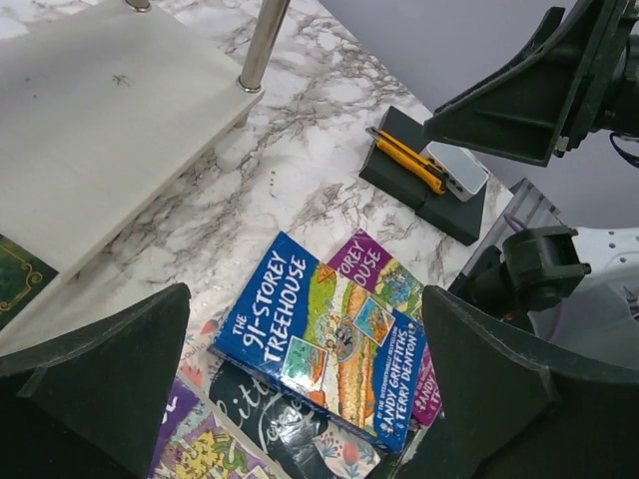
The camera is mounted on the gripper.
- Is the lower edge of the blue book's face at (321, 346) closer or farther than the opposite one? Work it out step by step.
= Normal (right, down, forward): [0.46, -0.47, -0.75]
Result: Closer
